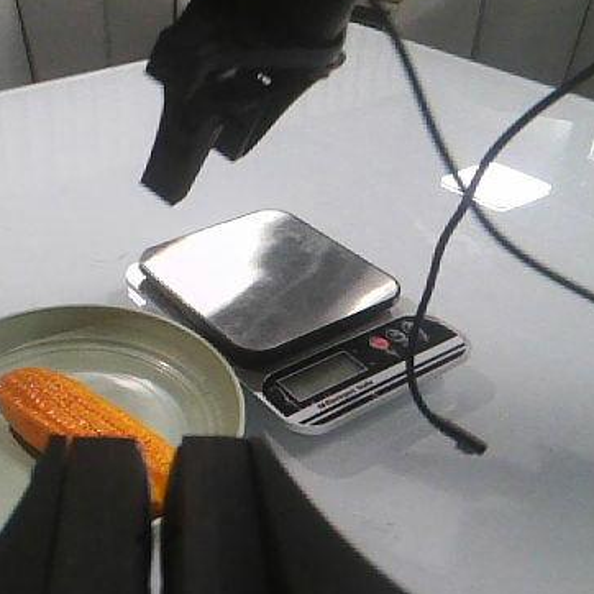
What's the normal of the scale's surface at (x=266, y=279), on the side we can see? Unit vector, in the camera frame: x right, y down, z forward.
x=0.10, y=-0.82, z=-0.56
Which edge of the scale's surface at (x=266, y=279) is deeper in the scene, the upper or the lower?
The upper edge.
